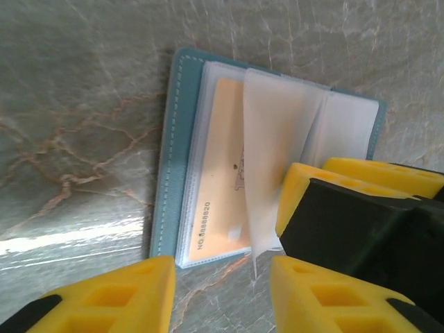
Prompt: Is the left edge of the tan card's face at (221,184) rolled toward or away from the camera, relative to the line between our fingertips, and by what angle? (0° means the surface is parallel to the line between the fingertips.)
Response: Toward the camera by 31 degrees

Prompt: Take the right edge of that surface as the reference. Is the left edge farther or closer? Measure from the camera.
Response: Closer

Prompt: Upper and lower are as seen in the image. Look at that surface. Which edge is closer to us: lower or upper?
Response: The upper edge

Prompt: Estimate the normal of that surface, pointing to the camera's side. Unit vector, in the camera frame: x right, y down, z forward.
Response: [0.51, 0.28, -0.81]

